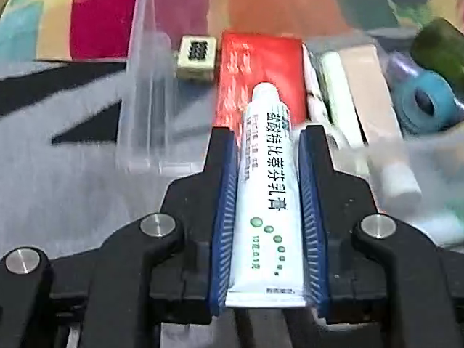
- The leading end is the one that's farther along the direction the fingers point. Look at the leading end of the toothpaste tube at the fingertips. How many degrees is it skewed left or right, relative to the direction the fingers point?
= 1° left.
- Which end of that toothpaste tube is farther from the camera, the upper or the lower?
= Upper.
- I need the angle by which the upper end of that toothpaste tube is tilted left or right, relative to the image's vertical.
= 1° left.
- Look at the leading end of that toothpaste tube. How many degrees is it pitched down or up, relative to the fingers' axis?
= 11° up.
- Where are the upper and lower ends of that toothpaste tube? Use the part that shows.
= (264, 82) and (270, 308)
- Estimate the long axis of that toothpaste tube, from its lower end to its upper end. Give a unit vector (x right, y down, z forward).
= x=0.05, y=-0.70, z=0.71
